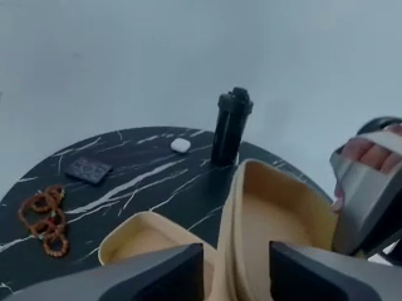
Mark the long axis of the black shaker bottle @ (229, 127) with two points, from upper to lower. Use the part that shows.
(238, 87) and (220, 166)
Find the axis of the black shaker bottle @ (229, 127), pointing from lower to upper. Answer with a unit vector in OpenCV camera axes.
x=0.12, y=-0.83, z=-0.55
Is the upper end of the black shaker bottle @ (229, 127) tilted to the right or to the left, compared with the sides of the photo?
to the right
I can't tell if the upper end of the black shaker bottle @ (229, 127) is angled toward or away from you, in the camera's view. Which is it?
toward me
